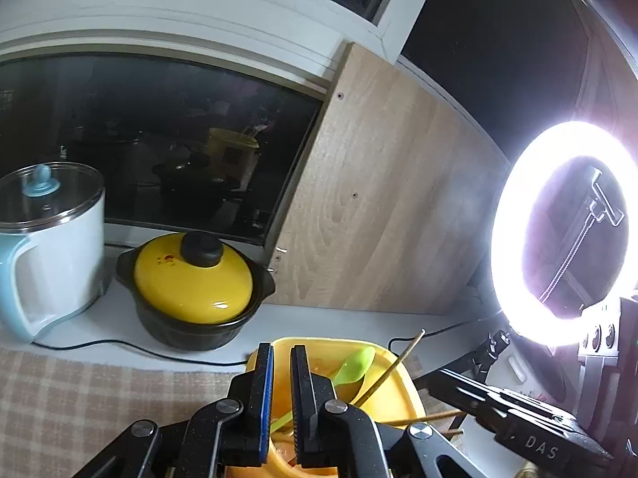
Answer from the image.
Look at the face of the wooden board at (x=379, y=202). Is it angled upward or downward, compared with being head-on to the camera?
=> Down
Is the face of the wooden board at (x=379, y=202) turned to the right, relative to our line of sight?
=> Yes
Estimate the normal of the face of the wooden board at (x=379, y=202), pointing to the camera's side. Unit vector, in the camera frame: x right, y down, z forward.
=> (0.39, 0.45, -0.80)
